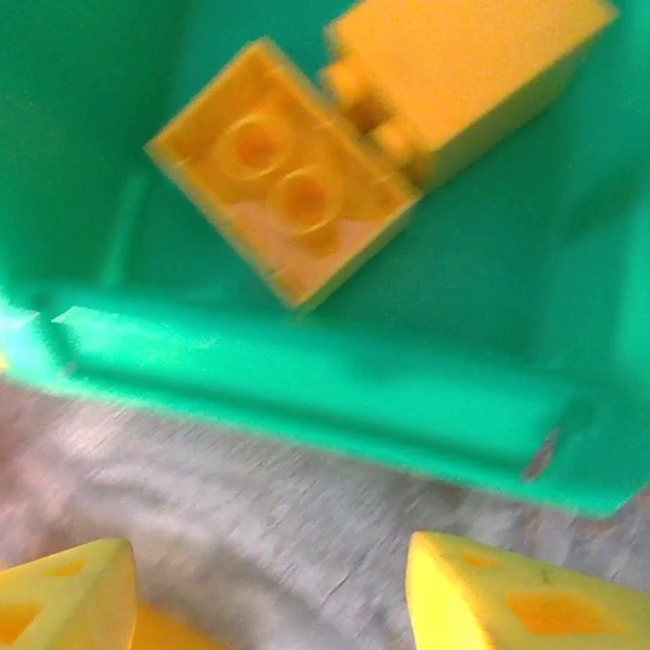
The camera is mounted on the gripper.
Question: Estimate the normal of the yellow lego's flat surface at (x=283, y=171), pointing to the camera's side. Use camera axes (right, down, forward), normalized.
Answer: [-0.08, -0.01, -1.00]

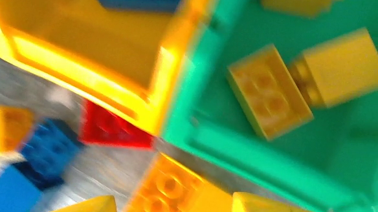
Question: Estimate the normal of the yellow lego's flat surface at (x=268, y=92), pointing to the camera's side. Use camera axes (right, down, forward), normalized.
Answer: [-0.02, -0.04, -1.00]

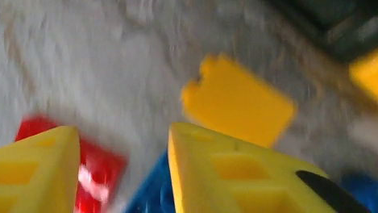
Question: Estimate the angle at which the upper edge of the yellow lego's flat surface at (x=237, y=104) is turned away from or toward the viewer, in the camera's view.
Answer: 5 deg toward the viewer

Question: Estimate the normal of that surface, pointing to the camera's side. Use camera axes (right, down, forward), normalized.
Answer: [-0.09, 0.09, -0.99]

